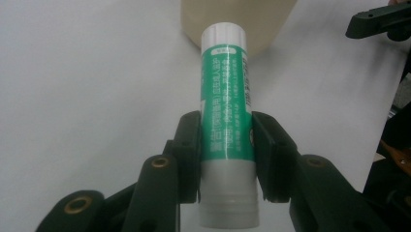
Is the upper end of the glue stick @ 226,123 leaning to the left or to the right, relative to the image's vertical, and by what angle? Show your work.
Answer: Ends: upper 225,22; lower 228,228
Result: left by 1 degree
